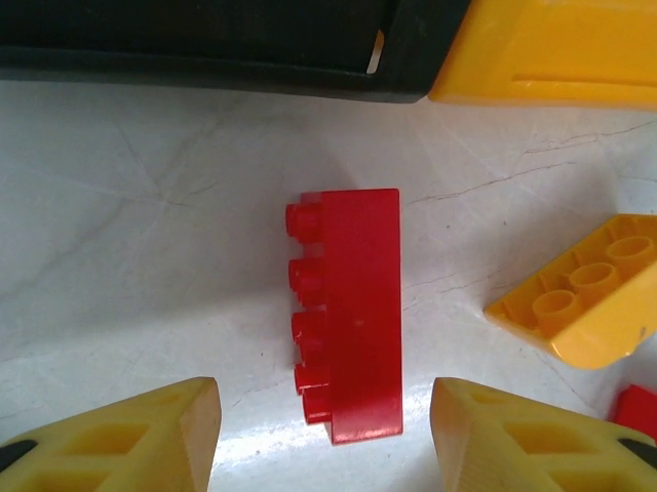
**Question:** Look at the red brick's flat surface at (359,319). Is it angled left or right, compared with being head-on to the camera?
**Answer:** right

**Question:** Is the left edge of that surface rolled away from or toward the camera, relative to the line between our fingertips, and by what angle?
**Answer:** 8 degrees toward

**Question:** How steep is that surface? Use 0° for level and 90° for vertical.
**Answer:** 4 degrees

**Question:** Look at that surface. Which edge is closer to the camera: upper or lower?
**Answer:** upper

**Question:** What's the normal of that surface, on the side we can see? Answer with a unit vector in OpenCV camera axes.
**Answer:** x=0.15, y=0.13, z=-0.98

